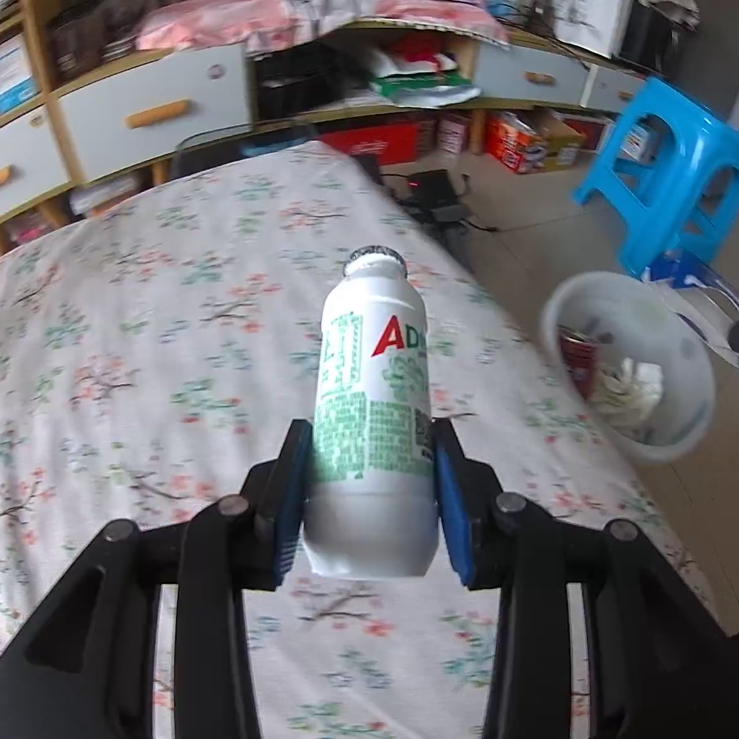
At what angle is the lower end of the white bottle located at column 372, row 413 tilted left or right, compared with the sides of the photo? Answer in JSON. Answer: {"direction": "left", "degrees": 1}
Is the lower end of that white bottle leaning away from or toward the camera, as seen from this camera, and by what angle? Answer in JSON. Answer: {"direction": "toward", "degrees": 28}
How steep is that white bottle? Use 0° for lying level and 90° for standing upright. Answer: 2 degrees
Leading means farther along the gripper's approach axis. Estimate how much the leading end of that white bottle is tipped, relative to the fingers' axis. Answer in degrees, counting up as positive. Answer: 40
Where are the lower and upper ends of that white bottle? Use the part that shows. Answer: column 369, row 579 and column 374, row 246
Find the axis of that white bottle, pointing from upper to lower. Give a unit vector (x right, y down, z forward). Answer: x=-0.01, y=0.87, z=-0.49
